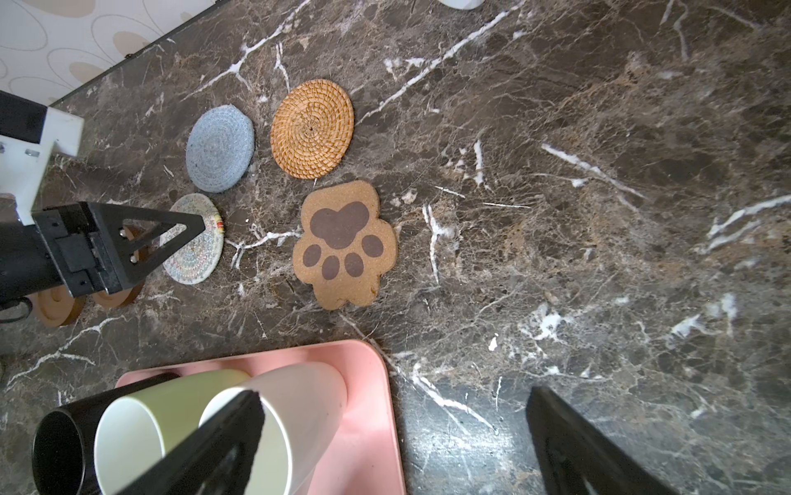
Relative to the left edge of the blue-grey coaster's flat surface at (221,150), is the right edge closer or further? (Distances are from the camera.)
closer
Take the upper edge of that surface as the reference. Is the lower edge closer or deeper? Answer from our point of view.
closer
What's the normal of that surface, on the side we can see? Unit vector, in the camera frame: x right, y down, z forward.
[-0.29, -0.09, -0.95]
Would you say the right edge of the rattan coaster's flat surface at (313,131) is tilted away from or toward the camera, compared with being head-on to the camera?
toward the camera
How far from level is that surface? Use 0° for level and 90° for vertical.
1 degree
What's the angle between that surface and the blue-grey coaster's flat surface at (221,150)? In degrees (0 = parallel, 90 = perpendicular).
1 degree
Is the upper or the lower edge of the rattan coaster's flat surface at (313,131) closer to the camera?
the lower edge
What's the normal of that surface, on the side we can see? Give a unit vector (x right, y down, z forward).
[-0.31, -0.09, -0.95]
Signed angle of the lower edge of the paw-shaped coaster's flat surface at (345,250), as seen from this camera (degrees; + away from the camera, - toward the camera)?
-5
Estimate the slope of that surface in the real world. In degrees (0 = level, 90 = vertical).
0 degrees
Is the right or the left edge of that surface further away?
the left edge
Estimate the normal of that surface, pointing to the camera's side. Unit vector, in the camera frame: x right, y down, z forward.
[-0.29, -0.08, -0.95]
